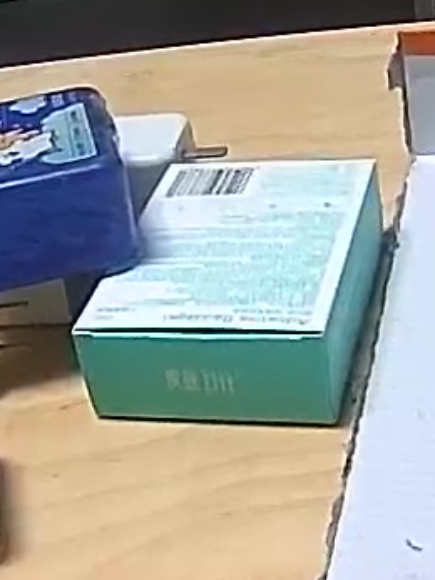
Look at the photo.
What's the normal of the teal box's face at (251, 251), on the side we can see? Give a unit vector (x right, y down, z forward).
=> x=-0.16, y=-0.84, z=-0.52
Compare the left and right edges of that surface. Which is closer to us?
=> right
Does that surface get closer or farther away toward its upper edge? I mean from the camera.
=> farther away
